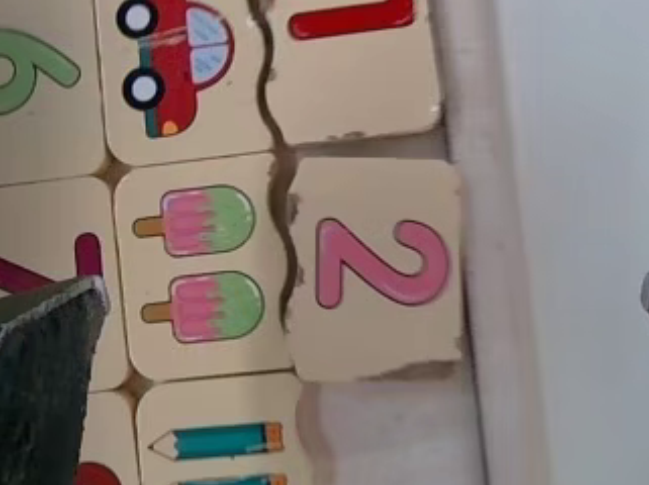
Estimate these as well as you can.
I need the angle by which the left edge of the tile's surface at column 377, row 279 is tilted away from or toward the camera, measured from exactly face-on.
6° toward.
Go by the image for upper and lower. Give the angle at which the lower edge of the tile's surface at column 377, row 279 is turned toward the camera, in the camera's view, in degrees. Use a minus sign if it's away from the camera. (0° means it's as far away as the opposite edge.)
1
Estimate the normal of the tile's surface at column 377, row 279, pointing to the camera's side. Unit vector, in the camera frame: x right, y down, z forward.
x=0.04, y=-0.06, z=-1.00
